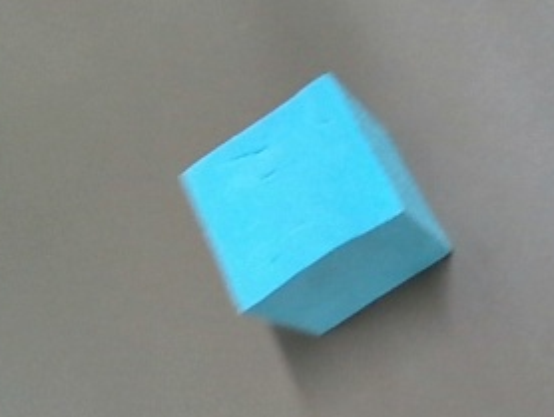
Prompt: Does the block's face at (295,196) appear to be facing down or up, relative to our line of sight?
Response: up

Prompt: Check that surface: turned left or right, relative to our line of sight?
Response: left

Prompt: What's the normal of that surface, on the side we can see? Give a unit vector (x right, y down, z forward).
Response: x=-0.45, y=-0.26, z=-0.85

